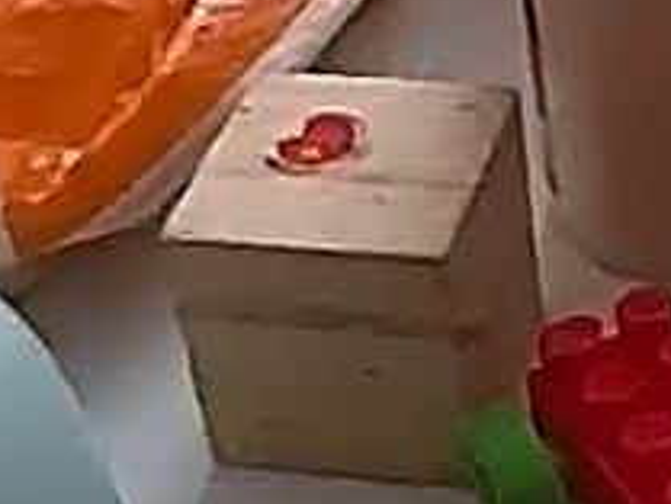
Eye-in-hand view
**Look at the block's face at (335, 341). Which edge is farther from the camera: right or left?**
Left

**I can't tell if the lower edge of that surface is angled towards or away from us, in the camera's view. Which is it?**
Away

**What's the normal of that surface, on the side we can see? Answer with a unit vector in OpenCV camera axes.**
x=-0.29, y=0.59, z=-0.75

